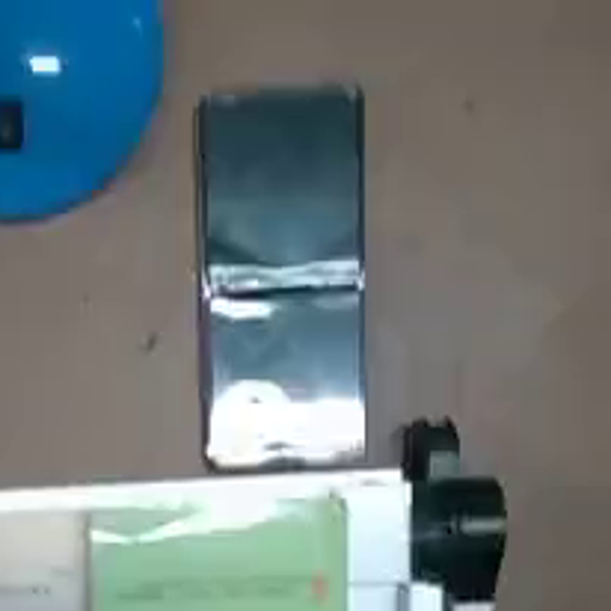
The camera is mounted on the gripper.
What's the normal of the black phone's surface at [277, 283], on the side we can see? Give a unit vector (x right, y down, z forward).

x=0.16, y=-0.14, z=-0.98

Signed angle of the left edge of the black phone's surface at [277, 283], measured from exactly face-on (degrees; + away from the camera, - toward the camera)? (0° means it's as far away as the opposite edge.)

-8

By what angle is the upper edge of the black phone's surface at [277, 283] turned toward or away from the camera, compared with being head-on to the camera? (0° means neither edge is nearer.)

Away from the camera by 9°

